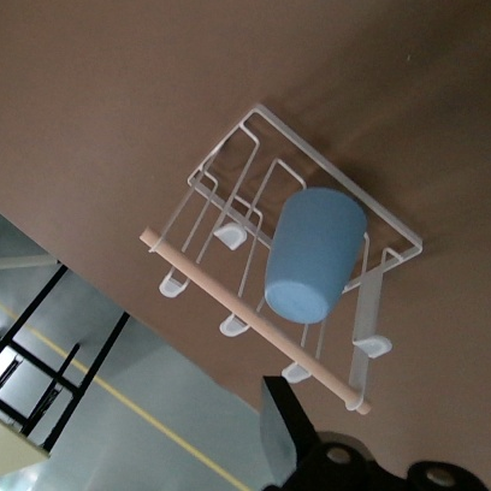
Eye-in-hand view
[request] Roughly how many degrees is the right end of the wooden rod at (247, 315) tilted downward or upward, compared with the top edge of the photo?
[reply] 38 degrees down
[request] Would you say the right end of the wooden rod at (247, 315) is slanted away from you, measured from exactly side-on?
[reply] yes
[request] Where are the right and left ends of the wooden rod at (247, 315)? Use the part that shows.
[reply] (369, 411) and (142, 232)
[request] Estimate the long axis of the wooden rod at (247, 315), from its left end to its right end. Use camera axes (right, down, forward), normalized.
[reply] x=0.74, y=0.61, z=0.29
